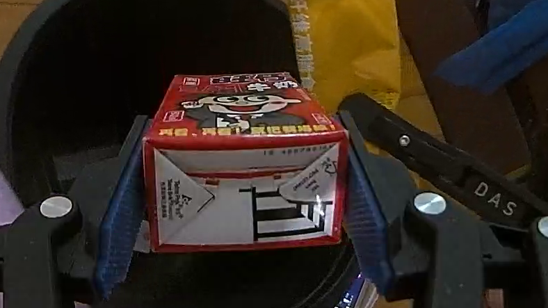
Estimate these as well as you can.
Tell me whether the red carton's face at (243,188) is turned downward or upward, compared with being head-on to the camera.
Down.
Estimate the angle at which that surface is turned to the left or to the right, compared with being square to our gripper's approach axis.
2 degrees right.
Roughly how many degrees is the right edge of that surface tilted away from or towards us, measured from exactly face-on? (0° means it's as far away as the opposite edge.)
3 degrees away.
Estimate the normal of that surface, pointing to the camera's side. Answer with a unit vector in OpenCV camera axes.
[0.12, 0.31, -0.94]
